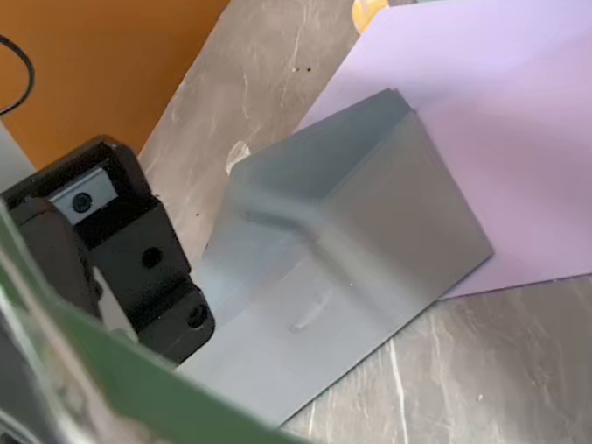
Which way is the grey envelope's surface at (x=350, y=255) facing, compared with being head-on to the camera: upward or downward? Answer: Up
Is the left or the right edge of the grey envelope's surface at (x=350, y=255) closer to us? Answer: Right
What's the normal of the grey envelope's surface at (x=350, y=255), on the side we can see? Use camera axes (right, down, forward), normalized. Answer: (-0.73, -0.44, -0.52)
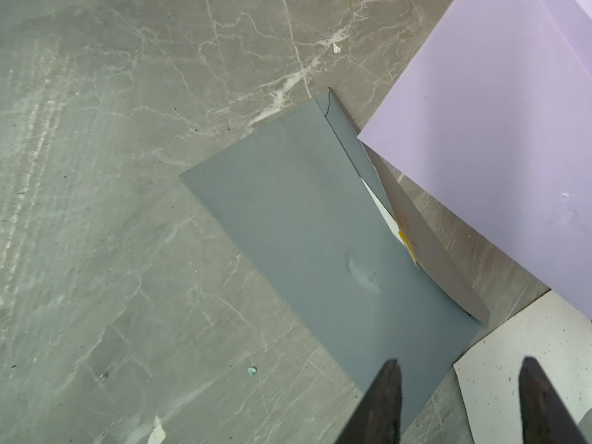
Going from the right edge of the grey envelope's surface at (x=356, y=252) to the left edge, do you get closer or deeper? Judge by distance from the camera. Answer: Closer
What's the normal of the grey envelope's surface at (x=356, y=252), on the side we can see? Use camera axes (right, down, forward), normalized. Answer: (0.12, -0.06, -0.99)
